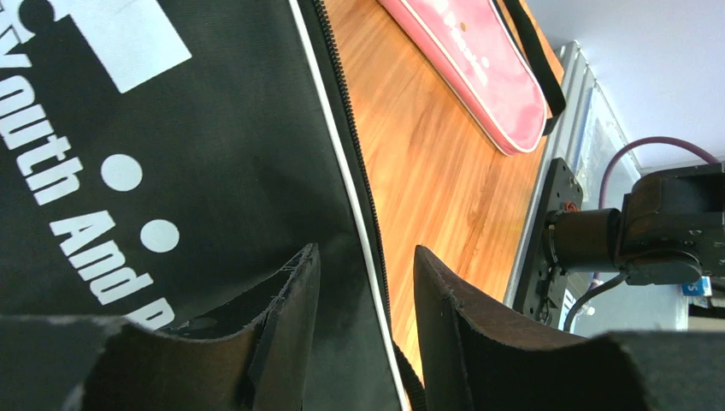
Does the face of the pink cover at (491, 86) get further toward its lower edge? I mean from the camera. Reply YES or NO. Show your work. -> Normal (right, down, forward): x=0.59, y=-0.16, z=-0.79
Result: NO
